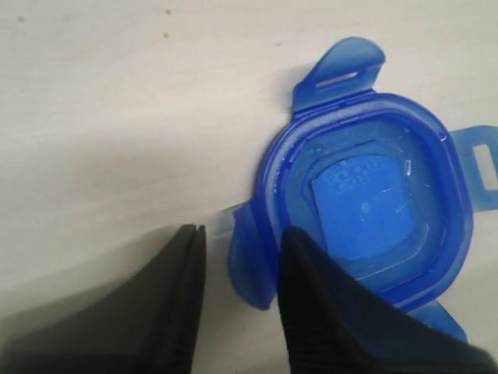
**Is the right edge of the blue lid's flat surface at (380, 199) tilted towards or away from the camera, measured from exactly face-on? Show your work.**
Normal (right, down, forward): x=0.22, y=0.02, z=-0.98
Result: Away.

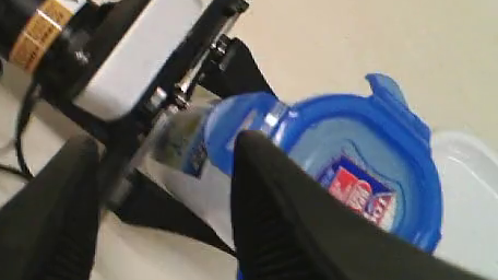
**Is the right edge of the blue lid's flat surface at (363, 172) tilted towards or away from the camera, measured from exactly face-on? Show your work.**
Normal (right, down, forward): x=0.22, y=-0.17, z=-0.96
Result: Away.

